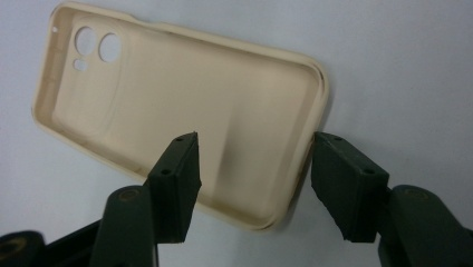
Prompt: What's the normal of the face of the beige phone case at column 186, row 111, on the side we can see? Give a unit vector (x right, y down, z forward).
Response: (-0.32, 0.01, -0.95)

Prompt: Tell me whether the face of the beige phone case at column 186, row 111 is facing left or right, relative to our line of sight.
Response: Left

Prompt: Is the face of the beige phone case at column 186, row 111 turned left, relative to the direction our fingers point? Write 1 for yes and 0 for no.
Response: 1

